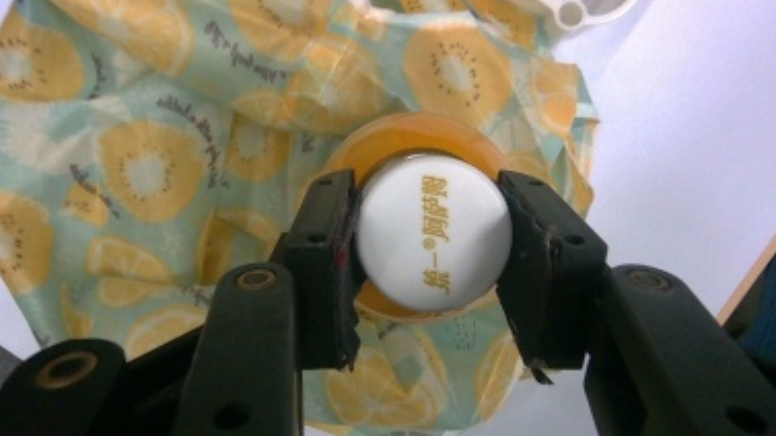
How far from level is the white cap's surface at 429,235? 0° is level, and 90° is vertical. 1 degree
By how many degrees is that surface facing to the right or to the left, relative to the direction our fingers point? Left by 1 degree
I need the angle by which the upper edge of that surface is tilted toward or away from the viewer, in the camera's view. Toward by 7 degrees
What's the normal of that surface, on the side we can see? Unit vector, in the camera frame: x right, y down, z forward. [-0.01, 0.08, -1.00]
